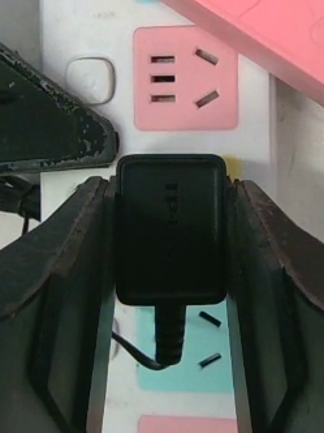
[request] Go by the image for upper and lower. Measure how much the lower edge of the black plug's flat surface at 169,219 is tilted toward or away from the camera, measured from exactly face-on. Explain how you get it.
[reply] Normal (right, down, forward): [-0.02, -0.10, -1.00]
Result: 5 deg toward
